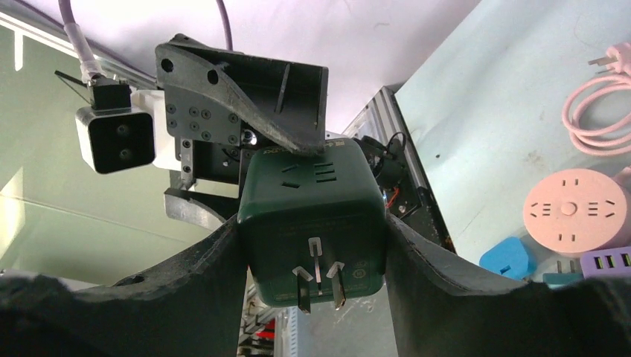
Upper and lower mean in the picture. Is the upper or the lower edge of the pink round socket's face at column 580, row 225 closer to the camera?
Lower

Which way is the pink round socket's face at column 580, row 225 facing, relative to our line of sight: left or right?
Left

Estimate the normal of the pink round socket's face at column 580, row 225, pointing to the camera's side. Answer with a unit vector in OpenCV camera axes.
x=-0.84, y=-0.35, z=-0.42

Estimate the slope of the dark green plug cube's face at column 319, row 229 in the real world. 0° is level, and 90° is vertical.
81 degrees

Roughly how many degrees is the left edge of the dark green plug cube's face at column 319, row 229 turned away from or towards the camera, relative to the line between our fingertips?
6 degrees towards

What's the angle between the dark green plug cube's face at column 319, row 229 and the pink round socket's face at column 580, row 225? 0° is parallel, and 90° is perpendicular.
81 degrees

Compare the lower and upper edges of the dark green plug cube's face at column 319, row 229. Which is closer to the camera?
Upper

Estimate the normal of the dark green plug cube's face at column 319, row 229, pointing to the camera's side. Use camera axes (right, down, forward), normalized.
x=0.08, y=0.44, z=-0.90

